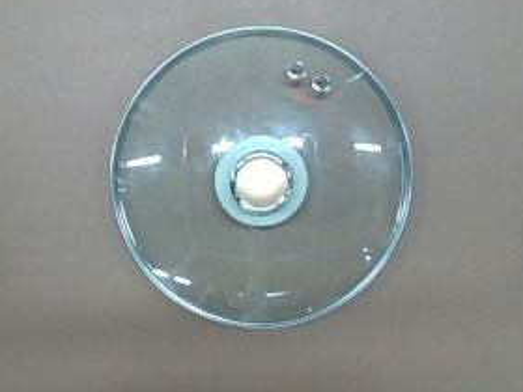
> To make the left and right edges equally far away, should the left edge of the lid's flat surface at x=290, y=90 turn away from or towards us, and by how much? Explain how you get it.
Normal (right, down, forward): x=0.04, y=0.07, z=-1.00
Result: turn it away from us by 4°
